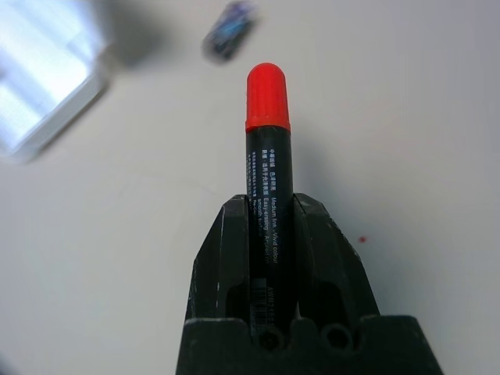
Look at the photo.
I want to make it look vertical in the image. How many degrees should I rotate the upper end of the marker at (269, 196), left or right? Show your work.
Ends: upper (266, 63); lower (272, 334)
Result: turn it right by 1 degree

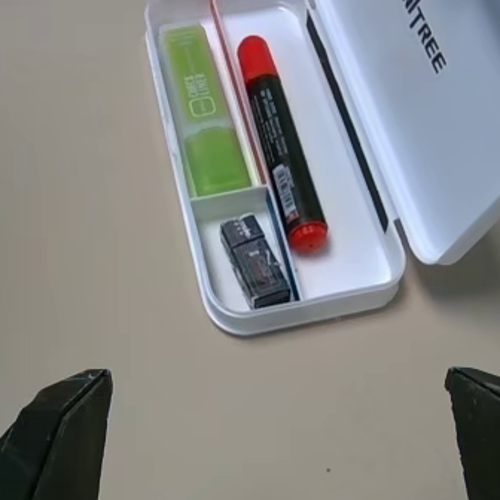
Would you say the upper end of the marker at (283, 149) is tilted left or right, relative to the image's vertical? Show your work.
Ends: upper (249, 36); lower (313, 251)
Result: left

